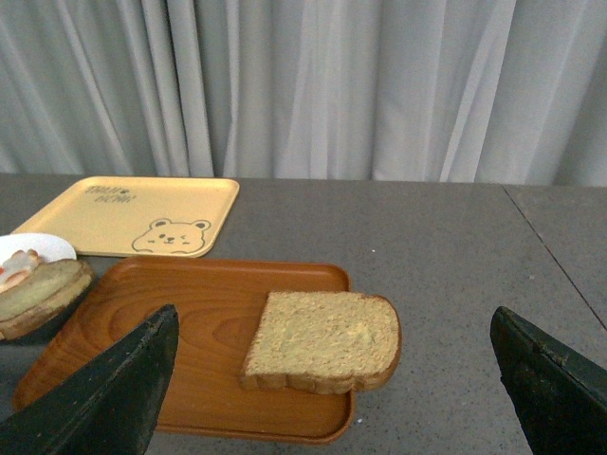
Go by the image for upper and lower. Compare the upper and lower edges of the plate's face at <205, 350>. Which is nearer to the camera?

Lower.

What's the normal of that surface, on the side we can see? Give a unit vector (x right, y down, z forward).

[0.01, -0.84, -0.55]

